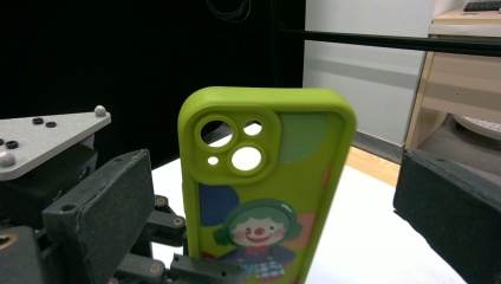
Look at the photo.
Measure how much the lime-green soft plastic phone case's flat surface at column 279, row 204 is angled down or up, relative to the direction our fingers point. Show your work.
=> Normal (right, down, forward): [0.11, 0.53, -0.84]
Fingers: [-0.01, -0.31, 0.95]
Result: 14° down
